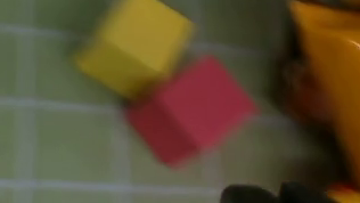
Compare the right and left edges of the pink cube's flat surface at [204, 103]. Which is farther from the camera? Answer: right
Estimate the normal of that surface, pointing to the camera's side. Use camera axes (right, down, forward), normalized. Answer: [0.45, -0.35, -0.82]
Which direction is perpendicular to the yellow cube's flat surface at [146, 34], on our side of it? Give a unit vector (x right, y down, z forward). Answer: [0.44, -0.35, -0.83]
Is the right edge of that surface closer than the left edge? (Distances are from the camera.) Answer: no
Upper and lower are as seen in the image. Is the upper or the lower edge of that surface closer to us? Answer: lower
